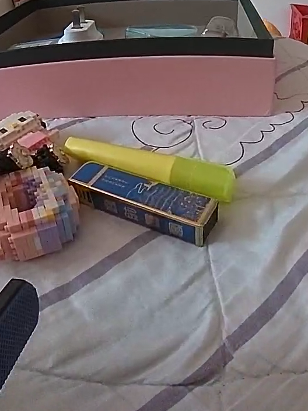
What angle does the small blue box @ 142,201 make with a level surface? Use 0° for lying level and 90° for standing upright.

1 degree.

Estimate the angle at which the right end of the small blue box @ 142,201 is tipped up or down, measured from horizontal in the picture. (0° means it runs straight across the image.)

20 degrees down.

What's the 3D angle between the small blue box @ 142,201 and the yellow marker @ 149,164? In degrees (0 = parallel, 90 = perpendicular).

4 degrees.

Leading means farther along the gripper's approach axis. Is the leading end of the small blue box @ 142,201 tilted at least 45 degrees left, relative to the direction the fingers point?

Yes.

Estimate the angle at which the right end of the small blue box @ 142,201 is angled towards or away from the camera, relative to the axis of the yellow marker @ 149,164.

1 degree towards.

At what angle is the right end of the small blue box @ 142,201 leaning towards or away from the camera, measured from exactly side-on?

28 degrees towards.

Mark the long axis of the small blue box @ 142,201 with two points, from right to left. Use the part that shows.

214,227 and 71,174

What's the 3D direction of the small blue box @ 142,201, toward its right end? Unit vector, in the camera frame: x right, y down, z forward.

[0.85, 0.31, -0.41]

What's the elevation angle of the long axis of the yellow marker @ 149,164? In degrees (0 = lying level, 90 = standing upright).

0 degrees.

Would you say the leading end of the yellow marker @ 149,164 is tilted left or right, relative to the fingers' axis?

Left.

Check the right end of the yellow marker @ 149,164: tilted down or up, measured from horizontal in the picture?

Down.

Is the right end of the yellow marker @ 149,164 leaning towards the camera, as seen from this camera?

Yes.

